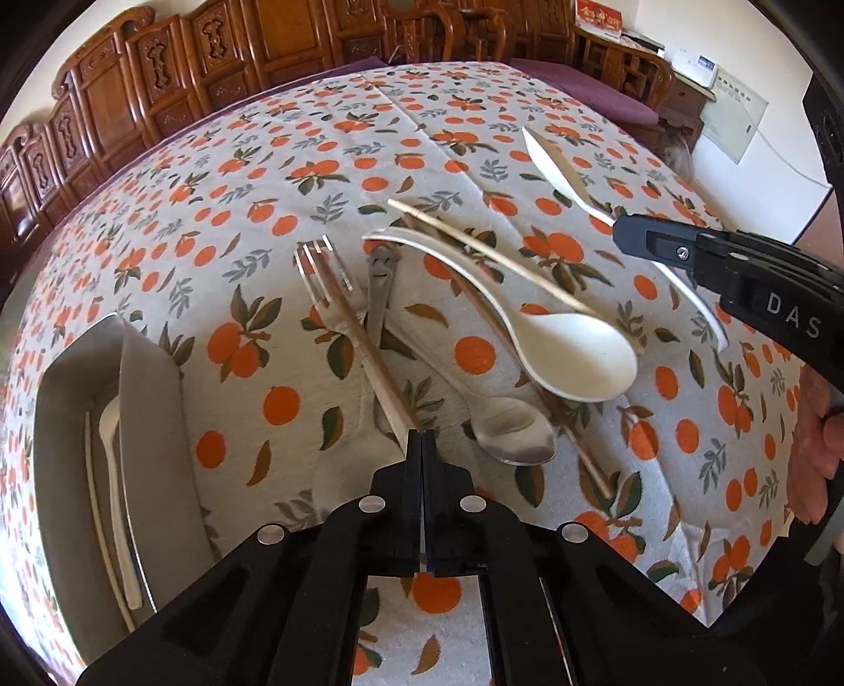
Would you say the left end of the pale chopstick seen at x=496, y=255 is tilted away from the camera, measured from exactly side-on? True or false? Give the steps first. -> Ends: left x=387, y=200; right x=599, y=321
Axis, right to left (right, down, forward): x=-0.78, y=-0.55, z=0.31
Result: true
